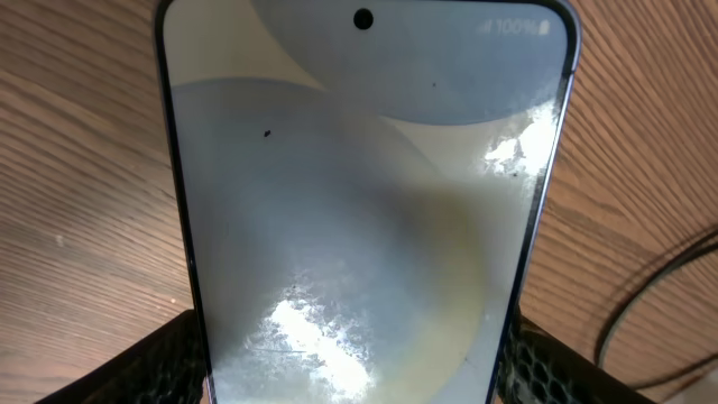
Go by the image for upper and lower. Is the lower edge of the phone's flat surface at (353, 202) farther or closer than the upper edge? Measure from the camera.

Farther.

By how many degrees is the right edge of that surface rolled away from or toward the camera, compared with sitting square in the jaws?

2° toward.

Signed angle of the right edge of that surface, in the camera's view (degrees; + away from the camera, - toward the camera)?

-3

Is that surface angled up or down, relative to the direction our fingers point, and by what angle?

7° up.

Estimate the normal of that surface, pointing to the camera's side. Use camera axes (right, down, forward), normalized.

x=-0.04, y=0.32, z=-0.95

